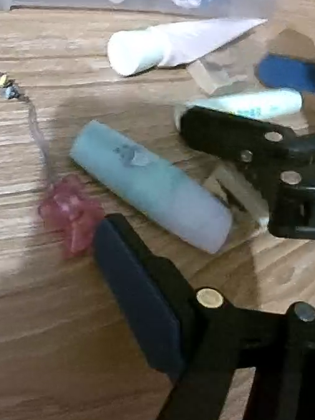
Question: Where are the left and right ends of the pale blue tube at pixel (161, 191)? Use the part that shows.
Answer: (77, 134) and (242, 250)

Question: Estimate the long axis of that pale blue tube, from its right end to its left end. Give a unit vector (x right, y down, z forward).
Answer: x=-0.81, y=-0.56, z=-0.16

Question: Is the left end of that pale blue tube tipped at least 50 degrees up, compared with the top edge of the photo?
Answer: No.

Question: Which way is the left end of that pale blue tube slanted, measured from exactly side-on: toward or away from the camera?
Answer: Toward.

